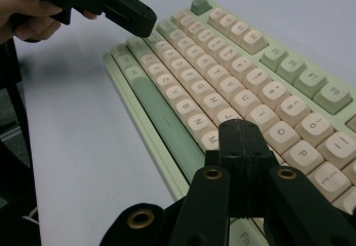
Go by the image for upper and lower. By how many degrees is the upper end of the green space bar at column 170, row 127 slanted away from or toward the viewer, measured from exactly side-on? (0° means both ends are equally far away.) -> 42° away from the viewer
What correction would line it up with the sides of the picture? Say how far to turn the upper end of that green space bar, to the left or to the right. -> Turn it 33° to the right
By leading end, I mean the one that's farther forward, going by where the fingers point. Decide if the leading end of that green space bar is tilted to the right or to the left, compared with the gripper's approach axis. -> To the left
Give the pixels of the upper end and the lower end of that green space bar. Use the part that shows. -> column 137, row 78 and column 200, row 174
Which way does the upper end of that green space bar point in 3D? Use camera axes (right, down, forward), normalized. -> x=-0.44, y=-0.64, z=0.63
